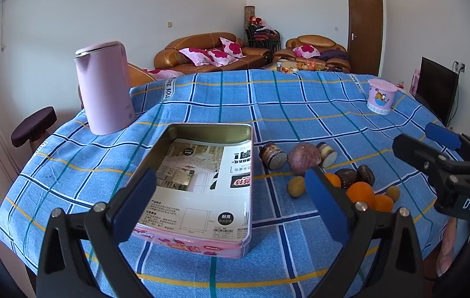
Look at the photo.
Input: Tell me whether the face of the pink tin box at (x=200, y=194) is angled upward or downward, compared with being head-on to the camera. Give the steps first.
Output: Normal (right, down, forward): (-0.03, -0.77, -0.63)
Result: up
